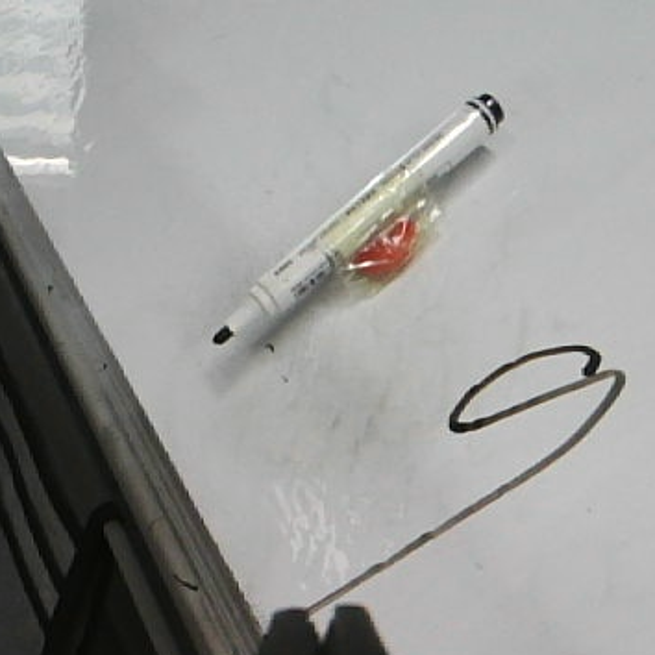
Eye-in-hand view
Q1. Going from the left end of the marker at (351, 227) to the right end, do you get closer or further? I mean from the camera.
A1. Further.

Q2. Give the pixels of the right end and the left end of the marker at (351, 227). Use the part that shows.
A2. (497, 101) and (215, 343)

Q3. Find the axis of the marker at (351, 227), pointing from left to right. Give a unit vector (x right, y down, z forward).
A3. x=0.74, y=-0.64, z=0.20

